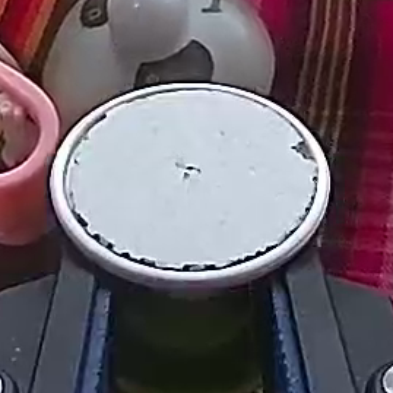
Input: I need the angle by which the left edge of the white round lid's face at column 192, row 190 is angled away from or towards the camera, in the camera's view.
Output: 2° away
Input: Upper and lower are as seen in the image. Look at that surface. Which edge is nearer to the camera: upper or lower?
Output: Lower
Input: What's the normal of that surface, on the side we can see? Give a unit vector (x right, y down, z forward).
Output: [-0.02, -0.60, -0.80]
